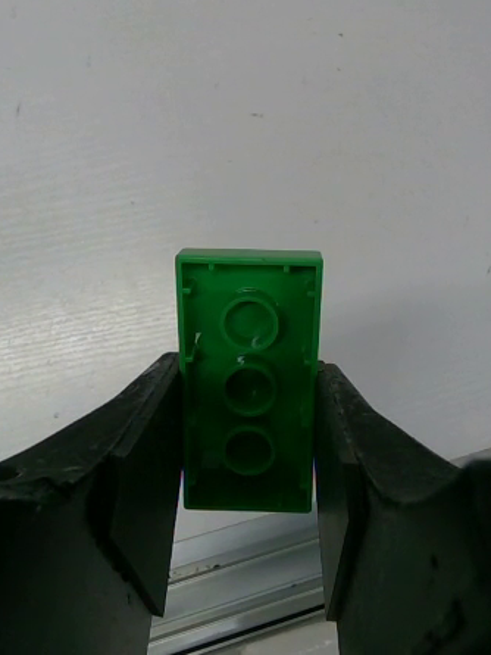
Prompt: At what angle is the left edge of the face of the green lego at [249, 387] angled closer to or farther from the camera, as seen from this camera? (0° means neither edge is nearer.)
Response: farther from the camera by 1°

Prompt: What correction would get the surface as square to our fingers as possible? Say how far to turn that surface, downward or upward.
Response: turn it downward by 36°

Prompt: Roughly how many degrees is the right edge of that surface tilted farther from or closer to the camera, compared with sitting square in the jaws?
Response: farther from the camera by 2°

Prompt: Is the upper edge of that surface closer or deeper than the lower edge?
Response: closer

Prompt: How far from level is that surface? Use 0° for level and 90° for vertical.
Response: 19°

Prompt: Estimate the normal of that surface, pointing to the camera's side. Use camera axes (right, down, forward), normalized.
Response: [-0.03, 0.28, -0.96]

